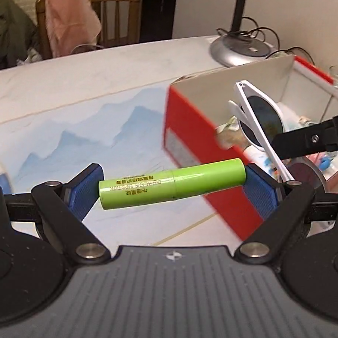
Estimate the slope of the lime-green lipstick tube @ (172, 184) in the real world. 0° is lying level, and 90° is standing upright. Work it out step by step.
Ends: left (99, 196); right (244, 169)
Axis, right to left (right, down, forward): (-0.98, 0.18, -0.09)
Up: (0.09, -0.64, -0.76)
Result: 8 degrees
